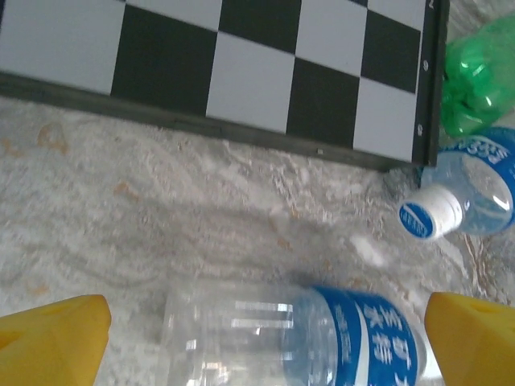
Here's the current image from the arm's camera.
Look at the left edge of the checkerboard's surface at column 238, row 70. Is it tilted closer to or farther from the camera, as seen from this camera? closer
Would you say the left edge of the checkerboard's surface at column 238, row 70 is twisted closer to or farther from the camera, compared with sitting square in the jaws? closer
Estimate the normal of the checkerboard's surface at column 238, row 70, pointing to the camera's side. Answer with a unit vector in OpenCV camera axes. x=0.33, y=-0.02, z=-0.95
